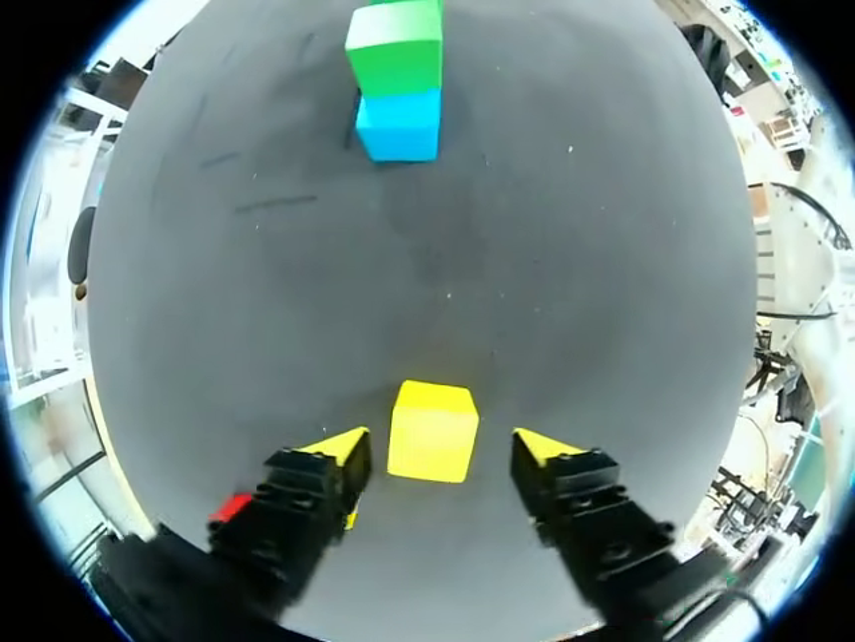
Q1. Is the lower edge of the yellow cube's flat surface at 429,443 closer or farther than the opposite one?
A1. Farther.

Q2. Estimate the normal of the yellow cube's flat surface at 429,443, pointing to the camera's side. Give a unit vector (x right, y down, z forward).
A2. x=-0.02, y=0.11, z=-0.99

